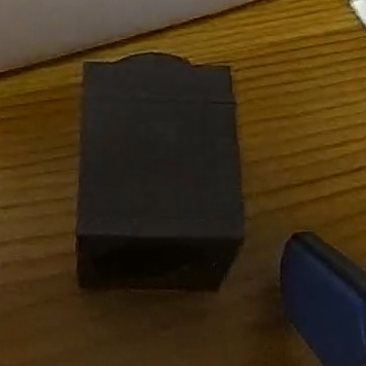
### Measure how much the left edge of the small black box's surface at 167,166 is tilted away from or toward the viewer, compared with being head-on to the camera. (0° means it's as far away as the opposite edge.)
Toward the viewer by 5°.

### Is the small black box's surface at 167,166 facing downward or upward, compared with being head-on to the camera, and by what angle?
Upward by 28°.

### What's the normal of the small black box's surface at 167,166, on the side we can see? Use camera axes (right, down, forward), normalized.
x=0.10, y=-0.44, z=-0.89

